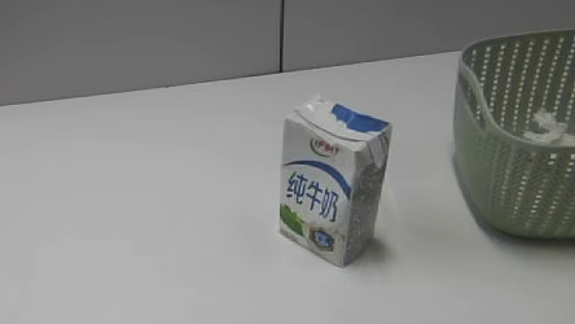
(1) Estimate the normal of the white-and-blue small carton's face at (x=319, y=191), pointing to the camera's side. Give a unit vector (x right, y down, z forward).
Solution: x=-0.65, y=0.45, z=-0.62
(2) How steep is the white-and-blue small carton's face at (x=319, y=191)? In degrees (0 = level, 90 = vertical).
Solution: 87 degrees
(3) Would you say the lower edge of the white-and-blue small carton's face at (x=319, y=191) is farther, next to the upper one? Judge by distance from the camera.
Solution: yes
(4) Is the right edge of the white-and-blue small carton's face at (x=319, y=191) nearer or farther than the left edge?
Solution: nearer
